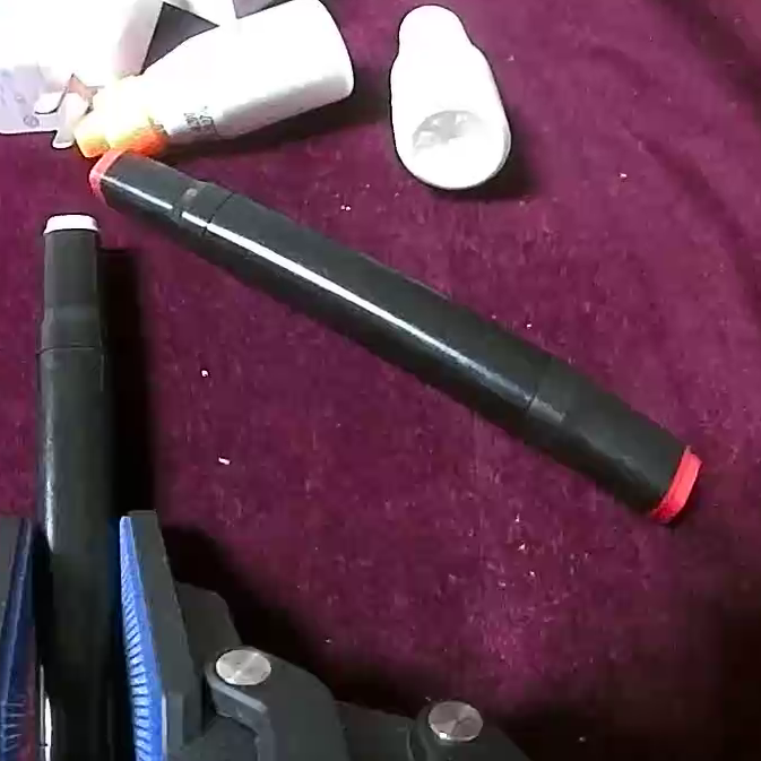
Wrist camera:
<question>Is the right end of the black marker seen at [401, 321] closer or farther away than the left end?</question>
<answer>Closer</answer>
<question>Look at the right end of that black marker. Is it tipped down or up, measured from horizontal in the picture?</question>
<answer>Down</answer>
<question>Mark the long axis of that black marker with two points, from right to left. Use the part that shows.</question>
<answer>[686, 502] and [94, 165]</answer>
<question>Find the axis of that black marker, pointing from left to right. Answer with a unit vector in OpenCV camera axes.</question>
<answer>x=0.85, y=0.50, z=-0.19</answer>
